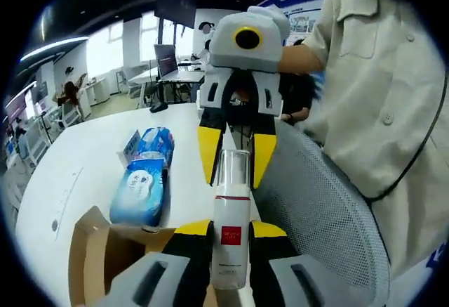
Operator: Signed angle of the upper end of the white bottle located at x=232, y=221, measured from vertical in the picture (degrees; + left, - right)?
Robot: -3
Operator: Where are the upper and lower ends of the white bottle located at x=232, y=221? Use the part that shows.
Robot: x=236, y=150 and x=227, y=289
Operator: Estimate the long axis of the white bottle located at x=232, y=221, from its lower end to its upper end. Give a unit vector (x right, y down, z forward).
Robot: [0.08, -0.92, 0.38]
